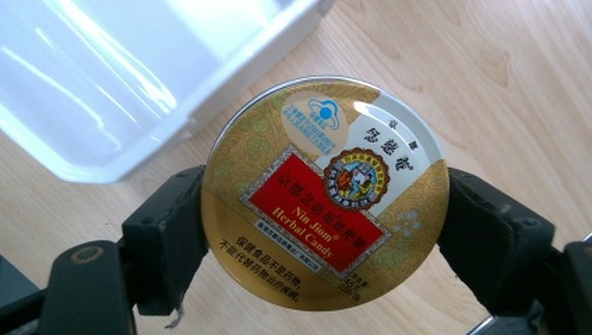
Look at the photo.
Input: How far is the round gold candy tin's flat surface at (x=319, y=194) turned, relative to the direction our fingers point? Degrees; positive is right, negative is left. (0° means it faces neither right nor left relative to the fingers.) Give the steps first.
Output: Normal (right, down, forward): [0.05, 0.28, -0.96]
Fingers: [-0.01, -0.31, 0.95]
Result: 3
